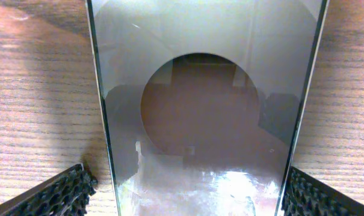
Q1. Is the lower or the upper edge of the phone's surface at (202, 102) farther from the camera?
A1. Lower

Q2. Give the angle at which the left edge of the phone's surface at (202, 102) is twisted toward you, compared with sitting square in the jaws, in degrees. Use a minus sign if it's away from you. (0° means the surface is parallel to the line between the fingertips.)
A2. 0

